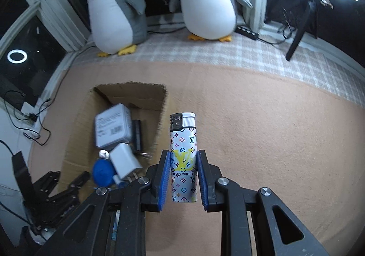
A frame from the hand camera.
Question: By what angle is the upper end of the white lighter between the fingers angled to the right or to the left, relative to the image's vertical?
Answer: 0°

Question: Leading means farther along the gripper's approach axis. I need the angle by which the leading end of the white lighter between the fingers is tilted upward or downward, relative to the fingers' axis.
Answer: 63° up

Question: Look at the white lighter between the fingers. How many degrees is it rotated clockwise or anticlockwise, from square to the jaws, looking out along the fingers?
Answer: 0°

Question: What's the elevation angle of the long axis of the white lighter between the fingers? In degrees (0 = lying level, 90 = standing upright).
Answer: 12°

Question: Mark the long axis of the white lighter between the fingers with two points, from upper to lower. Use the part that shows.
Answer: (183, 112) and (183, 202)

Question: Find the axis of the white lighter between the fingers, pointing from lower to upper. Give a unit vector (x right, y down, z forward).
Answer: (0.00, -0.99, 0.13)

